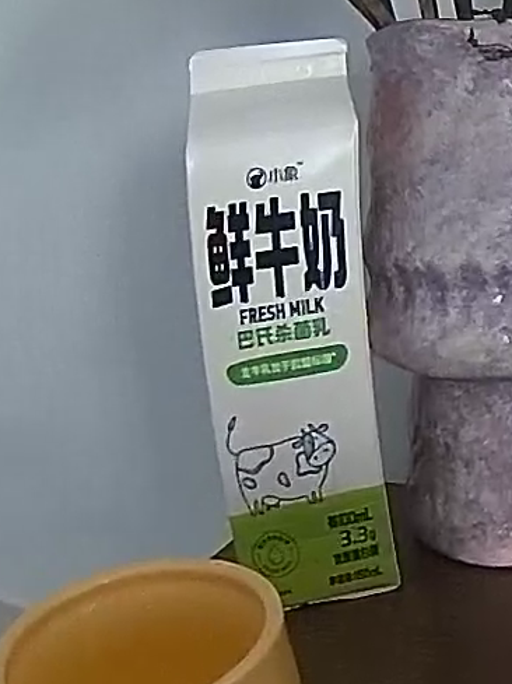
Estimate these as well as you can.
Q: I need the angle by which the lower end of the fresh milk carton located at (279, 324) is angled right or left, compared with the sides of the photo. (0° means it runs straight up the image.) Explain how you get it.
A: Ends: lower (317, 605); upper (272, 42)
Result: Right by 5 degrees
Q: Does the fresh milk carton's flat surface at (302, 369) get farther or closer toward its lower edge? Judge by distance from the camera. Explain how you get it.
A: Normal (right, down, forward): (0.03, 0.20, -0.98)
Result: Farther
